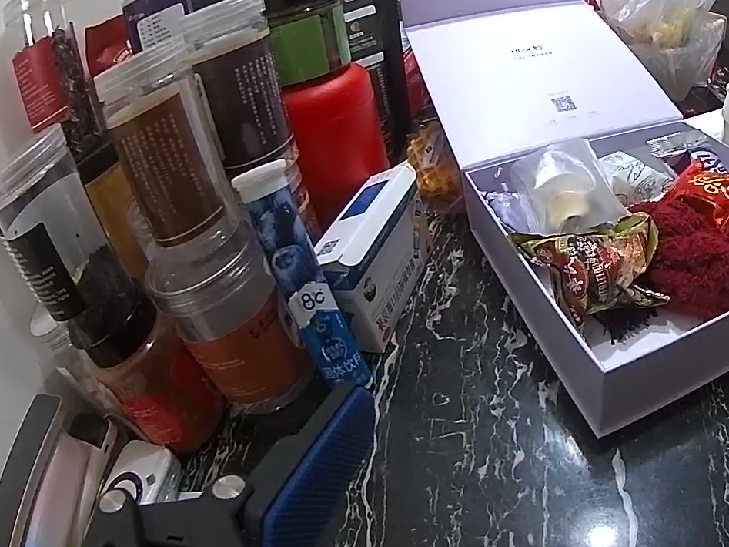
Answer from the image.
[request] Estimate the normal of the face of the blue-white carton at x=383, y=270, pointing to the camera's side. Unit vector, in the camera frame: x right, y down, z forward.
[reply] (0.85, 0.05, -0.53)
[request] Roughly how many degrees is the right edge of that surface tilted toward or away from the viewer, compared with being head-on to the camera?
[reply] 61 deg away from the viewer.
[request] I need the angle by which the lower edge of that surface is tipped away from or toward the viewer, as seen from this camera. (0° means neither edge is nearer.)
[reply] 5 deg away from the viewer.
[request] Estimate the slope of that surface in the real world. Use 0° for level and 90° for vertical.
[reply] 88 deg.
